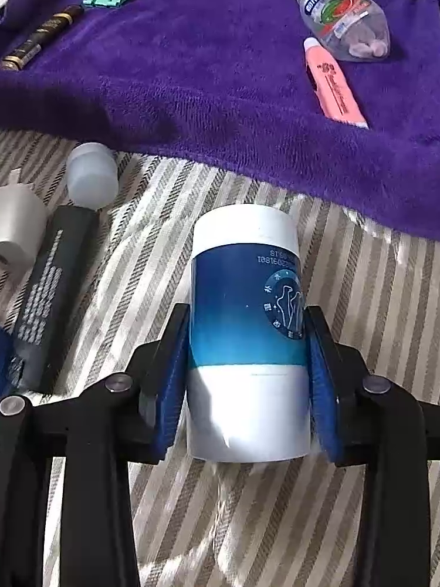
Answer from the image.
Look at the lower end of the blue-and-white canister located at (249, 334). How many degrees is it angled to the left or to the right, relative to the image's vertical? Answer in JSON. {"direction": "none", "degrees": 0}
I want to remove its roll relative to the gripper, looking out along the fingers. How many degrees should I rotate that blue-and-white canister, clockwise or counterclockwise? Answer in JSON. {"turn": "none", "degrees": 0}
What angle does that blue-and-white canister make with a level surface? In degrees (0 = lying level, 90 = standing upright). 2°
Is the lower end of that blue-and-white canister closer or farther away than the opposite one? closer
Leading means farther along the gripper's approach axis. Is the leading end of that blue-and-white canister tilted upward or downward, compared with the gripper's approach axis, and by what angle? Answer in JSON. {"direction": "up", "degrees": 49}
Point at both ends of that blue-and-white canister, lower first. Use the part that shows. (249, 462) and (249, 204)
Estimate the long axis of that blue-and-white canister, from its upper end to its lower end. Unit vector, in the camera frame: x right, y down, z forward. x=-0.03, y=0.96, z=-0.26
